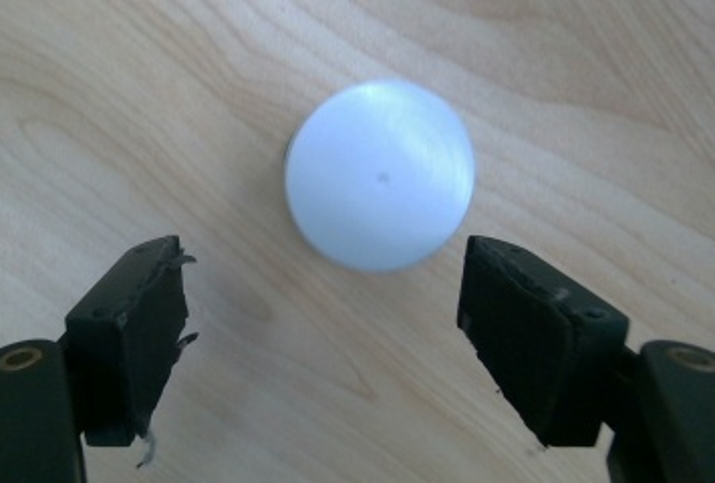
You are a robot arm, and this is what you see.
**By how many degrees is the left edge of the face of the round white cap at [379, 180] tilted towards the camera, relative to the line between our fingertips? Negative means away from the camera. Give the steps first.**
Normal (right, down, forward): (0.18, 0.21, -0.96)
Line between the fingertips: (0.99, 0.01, 0.16)
Result: 1

